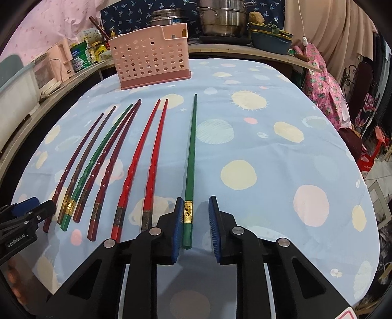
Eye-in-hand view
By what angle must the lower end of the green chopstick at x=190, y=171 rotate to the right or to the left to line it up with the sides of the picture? Turn it 3 deg right
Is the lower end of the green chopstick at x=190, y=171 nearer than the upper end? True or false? True
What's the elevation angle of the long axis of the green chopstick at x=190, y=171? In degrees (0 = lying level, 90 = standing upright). 0 deg
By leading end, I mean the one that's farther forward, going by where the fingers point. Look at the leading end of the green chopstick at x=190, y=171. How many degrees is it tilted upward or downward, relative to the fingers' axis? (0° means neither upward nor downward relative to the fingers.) 37 deg up
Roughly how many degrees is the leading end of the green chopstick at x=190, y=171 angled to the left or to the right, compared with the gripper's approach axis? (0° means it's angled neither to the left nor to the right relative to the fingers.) 1 deg right
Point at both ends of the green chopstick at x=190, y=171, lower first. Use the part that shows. x=186, y=249 and x=195, y=94
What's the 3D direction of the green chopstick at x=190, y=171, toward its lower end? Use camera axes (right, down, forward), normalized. (-0.03, 0.76, -0.65)
